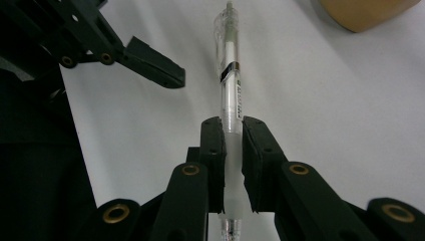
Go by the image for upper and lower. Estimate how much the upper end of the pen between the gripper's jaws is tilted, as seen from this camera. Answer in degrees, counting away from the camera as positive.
17
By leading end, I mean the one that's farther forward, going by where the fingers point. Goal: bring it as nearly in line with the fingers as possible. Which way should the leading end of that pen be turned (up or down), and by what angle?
turn it 60 degrees down
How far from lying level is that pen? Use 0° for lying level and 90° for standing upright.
2 degrees
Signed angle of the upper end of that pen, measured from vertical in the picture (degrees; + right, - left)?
-2
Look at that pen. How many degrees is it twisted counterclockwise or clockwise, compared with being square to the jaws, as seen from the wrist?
1 degree counterclockwise
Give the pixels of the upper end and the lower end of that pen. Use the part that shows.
<228, 1> and <234, 240>
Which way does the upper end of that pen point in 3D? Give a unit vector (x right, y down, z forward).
[-0.01, -0.97, 0.23]
